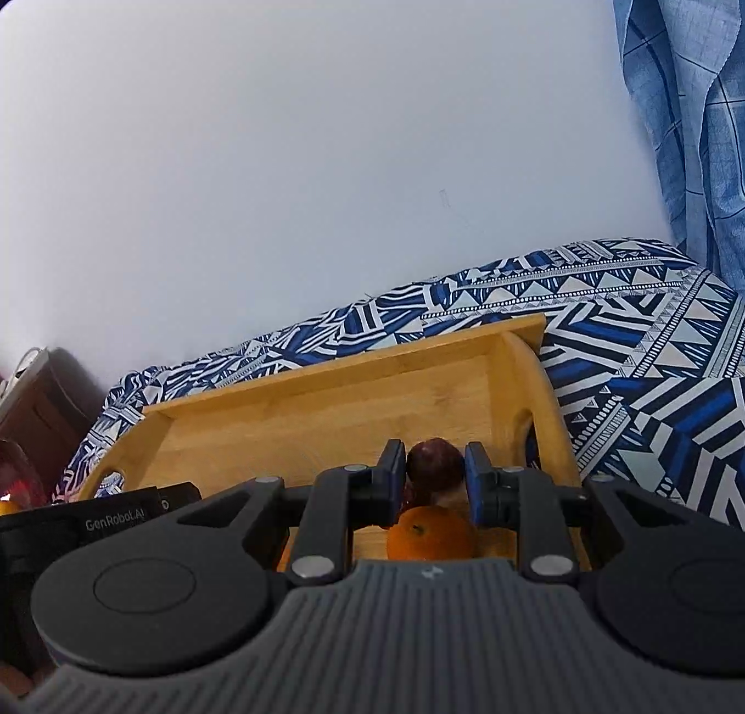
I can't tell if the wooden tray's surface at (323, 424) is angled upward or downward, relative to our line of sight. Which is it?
Up
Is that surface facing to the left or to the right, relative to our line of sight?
Left
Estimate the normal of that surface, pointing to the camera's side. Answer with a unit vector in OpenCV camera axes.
(-0.39, -0.74, -0.55)
